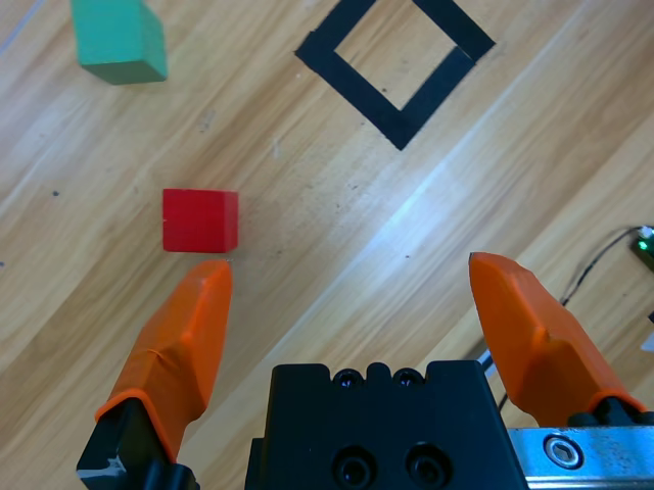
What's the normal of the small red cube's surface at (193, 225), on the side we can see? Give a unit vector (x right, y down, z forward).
(0.00, 0.11, -0.99)
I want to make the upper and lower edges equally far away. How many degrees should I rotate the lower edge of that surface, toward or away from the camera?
Turn it toward the camera by 4°
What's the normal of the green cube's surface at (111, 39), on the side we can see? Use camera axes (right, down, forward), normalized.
(0.02, 0.11, -0.99)
